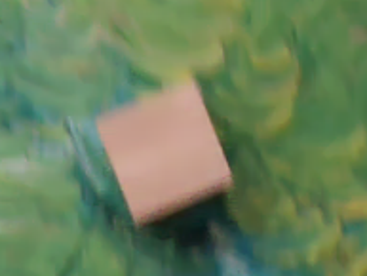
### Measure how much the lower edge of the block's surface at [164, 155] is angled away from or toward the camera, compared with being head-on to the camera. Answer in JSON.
{"direction": "toward", "degrees": 4}

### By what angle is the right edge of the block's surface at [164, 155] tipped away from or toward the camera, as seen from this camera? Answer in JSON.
{"direction": "away", "degrees": 1}

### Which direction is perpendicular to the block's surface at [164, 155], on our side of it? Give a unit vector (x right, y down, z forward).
[0.05, -0.09, -1.00]

